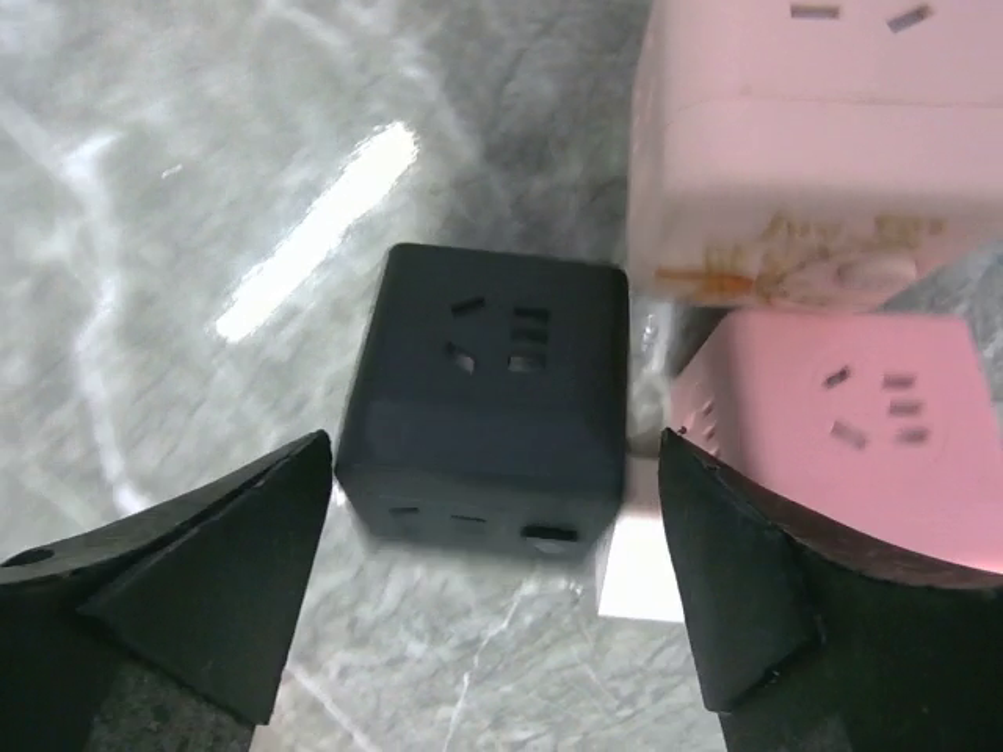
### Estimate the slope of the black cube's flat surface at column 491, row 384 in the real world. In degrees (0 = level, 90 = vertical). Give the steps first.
Normal (right, down, forward): x=-0.02, y=-0.43, z=-0.90
Up: x=-0.09, y=0.54, z=-0.84
Result: 58 degrees

